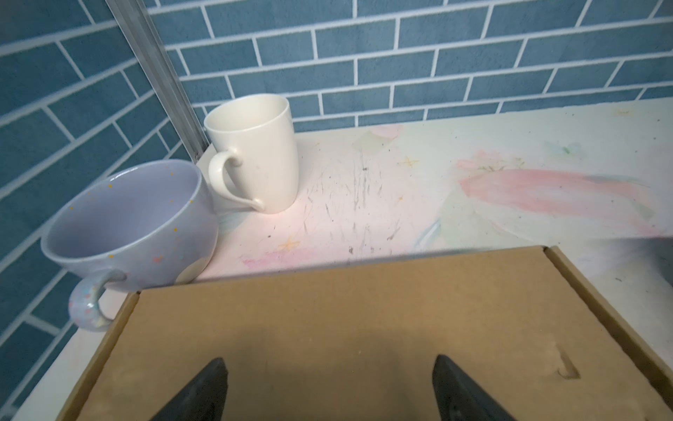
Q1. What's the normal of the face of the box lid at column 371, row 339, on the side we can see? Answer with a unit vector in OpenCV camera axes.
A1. (-0.08, -0.74, -0.67)

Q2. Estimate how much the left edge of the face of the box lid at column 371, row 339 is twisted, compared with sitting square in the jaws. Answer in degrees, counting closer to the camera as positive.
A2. -6

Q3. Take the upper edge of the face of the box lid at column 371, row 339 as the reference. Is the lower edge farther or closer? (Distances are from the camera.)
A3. closer

